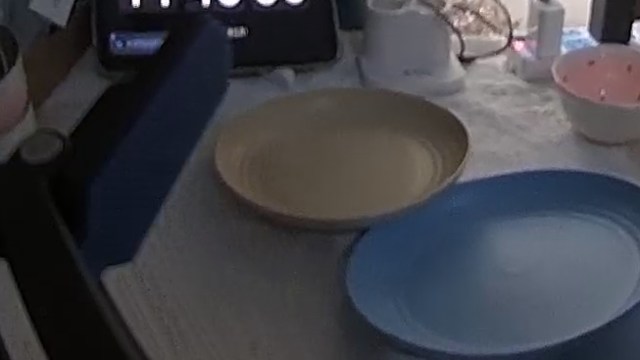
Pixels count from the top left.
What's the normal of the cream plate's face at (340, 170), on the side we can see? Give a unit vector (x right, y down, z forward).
[0.00, -0.77, -0.63]
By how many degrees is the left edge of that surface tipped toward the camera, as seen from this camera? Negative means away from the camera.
1
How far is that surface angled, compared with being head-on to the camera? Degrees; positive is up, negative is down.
52
